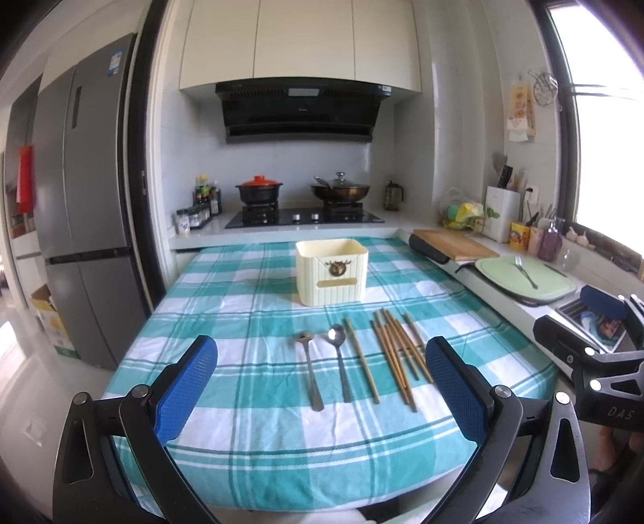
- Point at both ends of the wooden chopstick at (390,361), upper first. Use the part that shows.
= (372,319) and (407,404)
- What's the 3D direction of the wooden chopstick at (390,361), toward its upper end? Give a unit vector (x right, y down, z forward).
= [-0.07, -0.35, 0.93]
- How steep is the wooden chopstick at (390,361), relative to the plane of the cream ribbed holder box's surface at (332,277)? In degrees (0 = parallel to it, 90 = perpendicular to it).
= 83°
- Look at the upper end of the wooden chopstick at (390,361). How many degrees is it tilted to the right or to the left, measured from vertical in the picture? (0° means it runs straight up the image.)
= 23° left
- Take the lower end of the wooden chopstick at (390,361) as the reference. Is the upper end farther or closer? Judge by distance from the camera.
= farther
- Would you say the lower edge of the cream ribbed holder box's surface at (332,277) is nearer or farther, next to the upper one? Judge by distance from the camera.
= farther
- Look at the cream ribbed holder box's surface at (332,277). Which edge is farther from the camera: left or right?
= right
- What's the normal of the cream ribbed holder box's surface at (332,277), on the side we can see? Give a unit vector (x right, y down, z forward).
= [0.19, 0.37, -0.91]
